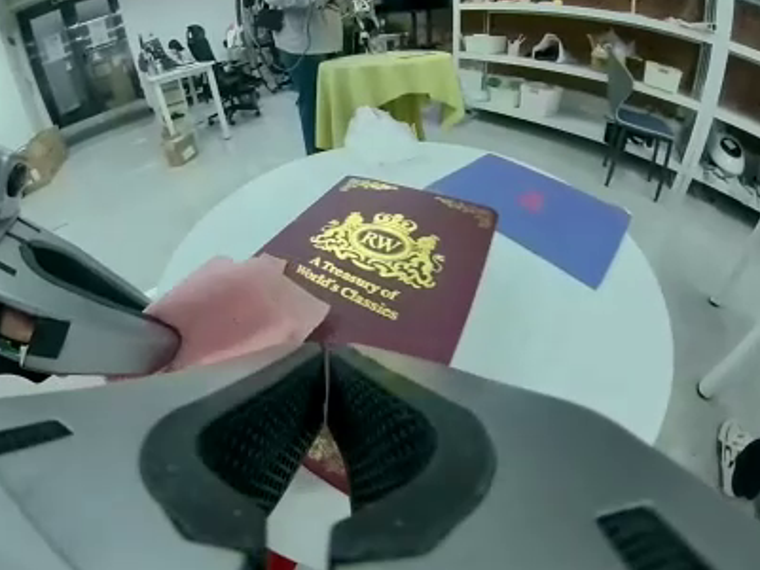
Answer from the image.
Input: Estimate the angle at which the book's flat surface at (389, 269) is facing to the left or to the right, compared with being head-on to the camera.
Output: 0 degrees
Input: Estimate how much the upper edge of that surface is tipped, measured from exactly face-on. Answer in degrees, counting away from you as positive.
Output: 42
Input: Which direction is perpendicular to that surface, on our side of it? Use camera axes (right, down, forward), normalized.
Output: (-0.01, -0.63, -0.77)
